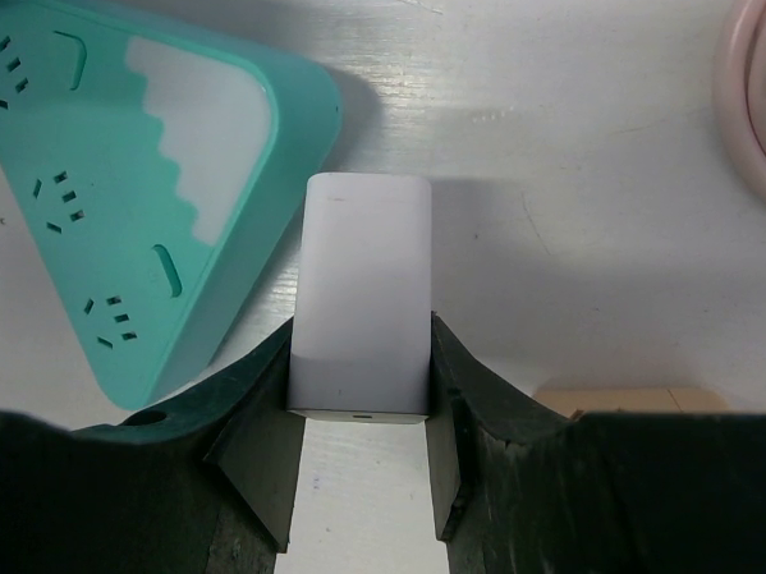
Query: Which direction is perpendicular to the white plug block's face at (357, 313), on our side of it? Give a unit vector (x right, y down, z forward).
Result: (-0.07, -0.25, -0.97)
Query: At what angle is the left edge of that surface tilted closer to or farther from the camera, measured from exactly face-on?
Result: Farther by 7°
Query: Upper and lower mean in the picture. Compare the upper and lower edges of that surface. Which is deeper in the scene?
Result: Upper
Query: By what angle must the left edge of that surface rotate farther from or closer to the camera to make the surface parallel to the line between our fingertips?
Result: Turn it closer to the camera by 3°
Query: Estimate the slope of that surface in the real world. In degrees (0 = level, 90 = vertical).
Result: 32°
